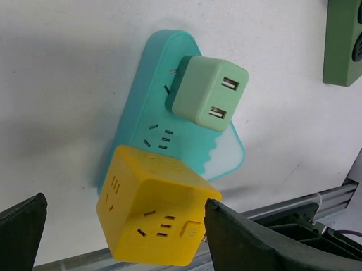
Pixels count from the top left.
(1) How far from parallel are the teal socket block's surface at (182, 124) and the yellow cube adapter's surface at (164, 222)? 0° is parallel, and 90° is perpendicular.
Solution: 5 deg
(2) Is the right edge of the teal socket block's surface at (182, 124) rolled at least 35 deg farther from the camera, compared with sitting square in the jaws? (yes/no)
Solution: no
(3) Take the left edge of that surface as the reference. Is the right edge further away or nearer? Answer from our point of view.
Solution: further away
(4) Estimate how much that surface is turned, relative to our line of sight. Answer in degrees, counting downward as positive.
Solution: 19
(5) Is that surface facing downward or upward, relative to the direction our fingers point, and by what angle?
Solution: upward by 24 deg
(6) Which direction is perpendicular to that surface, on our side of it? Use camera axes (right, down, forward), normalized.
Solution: [0.49, 0.32, -0.81]
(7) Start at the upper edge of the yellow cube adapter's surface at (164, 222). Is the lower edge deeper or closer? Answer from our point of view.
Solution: deeper
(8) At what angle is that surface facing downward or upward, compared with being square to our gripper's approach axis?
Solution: upward by 28 deg
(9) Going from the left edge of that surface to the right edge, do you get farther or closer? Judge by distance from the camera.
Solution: farther
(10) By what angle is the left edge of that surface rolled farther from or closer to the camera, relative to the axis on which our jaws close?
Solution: closer to the camera by 17 deg
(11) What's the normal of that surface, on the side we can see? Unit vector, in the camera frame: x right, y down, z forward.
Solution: [0.43, 0.26, -0.86]
